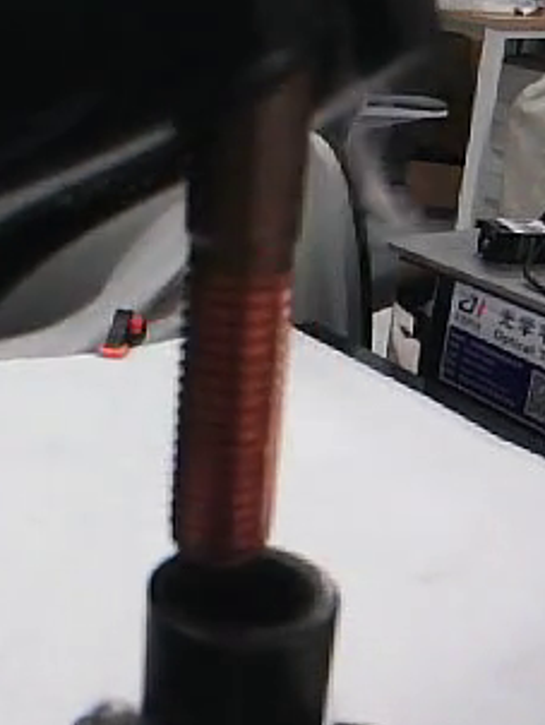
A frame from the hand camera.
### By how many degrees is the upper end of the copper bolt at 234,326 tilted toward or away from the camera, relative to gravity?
away by 1°

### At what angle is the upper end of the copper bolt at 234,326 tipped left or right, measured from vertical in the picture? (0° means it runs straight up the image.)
right by 4°

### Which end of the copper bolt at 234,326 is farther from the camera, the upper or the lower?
lower

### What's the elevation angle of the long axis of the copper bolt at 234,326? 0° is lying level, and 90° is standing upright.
87°

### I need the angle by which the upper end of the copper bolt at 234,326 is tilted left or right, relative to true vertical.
right by 2°

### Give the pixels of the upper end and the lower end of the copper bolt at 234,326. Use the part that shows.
253,71 and 217,564

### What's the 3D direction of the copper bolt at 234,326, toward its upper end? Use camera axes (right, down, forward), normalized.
x=0.08, y=-0.94, z=-0.32

